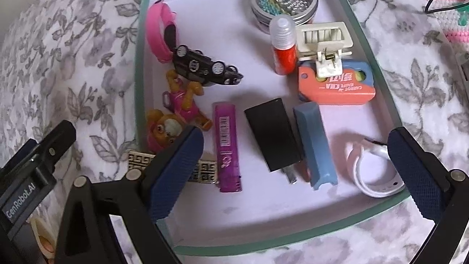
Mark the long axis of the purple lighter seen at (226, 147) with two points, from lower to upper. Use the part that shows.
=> (230, 192) and (225, 101)
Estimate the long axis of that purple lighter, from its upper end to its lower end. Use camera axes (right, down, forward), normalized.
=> (0.03, 0.99, -0.12)
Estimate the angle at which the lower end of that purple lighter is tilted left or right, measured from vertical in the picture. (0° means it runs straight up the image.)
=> 3 degrees right
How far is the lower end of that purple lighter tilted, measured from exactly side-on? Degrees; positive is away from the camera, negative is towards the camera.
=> -3
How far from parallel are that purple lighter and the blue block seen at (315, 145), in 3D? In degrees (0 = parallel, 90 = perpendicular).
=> 7 degrees
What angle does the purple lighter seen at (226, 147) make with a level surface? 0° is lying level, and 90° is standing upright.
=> 0 degrees
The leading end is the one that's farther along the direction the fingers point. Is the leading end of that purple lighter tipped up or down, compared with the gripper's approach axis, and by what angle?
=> 51 degrees up
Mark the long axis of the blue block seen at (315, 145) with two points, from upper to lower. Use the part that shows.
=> (305, 102) and (326, 187)
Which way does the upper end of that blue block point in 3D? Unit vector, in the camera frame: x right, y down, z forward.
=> (-0.15, -0.98, 0.14)
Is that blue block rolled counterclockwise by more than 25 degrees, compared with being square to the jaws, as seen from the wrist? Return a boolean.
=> false
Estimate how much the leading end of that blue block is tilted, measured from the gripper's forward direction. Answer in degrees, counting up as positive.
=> 52
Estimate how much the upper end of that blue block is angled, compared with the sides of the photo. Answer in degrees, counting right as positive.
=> -14
